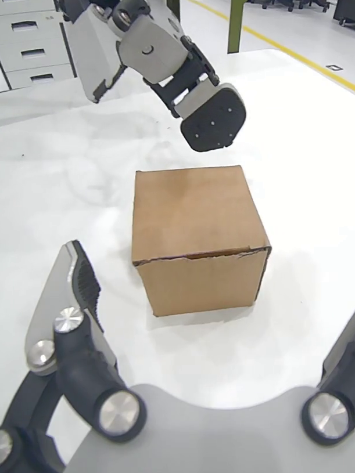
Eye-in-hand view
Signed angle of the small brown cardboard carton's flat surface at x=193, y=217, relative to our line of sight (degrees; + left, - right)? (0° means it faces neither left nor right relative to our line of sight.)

4

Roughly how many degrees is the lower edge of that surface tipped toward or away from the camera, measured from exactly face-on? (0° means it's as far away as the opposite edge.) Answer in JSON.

{"direction": "toward", "degrees": 39}

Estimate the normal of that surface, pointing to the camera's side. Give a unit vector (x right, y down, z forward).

[-0.11, -0.57, -0.81]

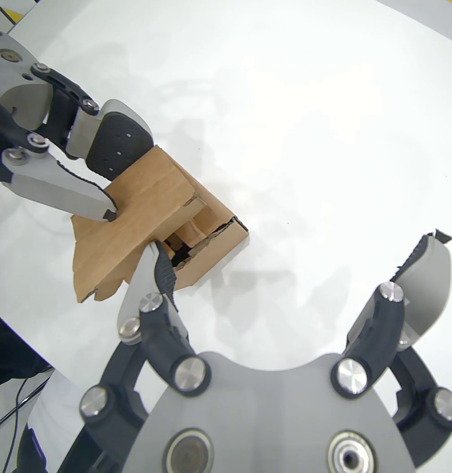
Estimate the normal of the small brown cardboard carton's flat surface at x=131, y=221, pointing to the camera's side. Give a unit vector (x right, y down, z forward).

[-0.48, -0.37, -0.80]

